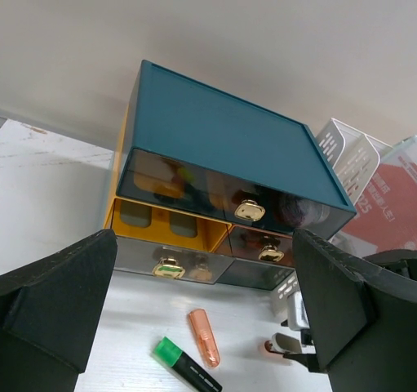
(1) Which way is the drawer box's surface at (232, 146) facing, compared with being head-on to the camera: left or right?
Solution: Right
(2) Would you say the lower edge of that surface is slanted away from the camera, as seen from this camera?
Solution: No
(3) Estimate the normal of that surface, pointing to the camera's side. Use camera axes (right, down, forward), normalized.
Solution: x=0.42, y=-0.67, z=-0.61
